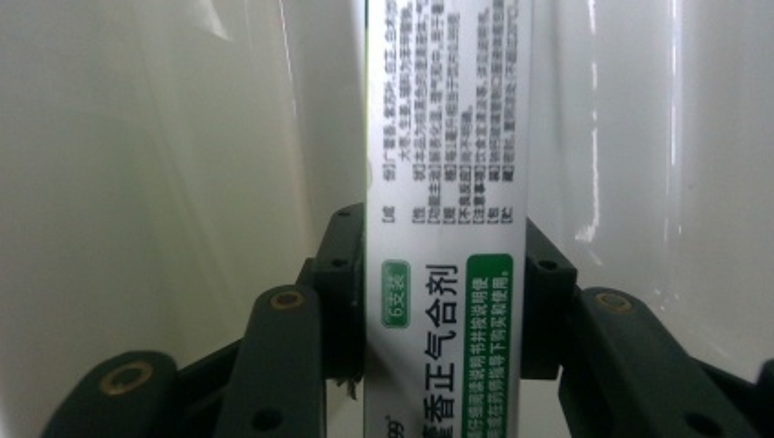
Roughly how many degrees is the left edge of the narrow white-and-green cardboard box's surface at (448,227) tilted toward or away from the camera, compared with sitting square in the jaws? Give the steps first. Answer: Normal (right, down, forward): (-0.04, 0.09, -0.99)
Line between the fingertips: (1.00, 0.01, 0.01)
Result: Away by 3 degrees.
